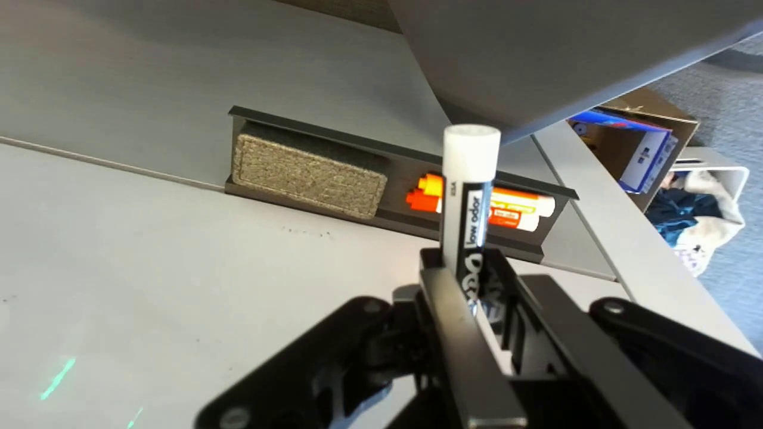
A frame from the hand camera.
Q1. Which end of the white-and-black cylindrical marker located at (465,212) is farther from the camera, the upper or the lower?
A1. The lower end.

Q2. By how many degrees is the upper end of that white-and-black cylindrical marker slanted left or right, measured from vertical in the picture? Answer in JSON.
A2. {"direction": "right", "degrees": 3}

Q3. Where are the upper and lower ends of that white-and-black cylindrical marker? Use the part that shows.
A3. (470,124) and (460,299)

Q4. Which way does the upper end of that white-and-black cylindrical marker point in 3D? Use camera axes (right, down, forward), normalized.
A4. [-0.03, -0.91, -0.41]

